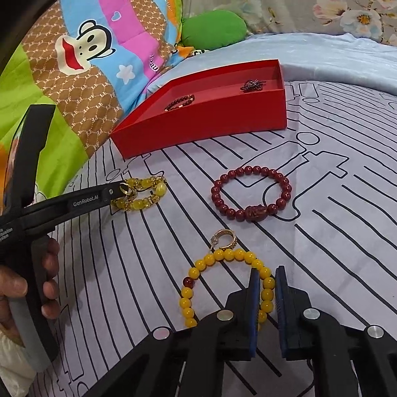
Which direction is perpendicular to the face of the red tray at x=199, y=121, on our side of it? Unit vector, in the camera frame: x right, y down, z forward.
x=-0.19, y=0.77, z=-0.61

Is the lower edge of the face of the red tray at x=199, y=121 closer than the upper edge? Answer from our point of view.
No.

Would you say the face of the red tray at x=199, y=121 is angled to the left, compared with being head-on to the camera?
Yes.

